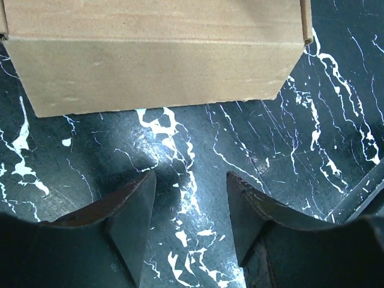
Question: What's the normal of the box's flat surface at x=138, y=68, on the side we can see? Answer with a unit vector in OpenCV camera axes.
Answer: (0.27, 0.86, -0.45)

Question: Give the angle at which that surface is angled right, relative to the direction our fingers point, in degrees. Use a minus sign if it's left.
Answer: 16

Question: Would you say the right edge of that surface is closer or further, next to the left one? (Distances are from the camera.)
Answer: Further

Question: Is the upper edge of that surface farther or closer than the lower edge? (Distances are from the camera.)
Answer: Closer

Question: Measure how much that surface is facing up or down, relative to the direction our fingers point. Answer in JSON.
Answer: {"direction": "down", "degrees": 13}

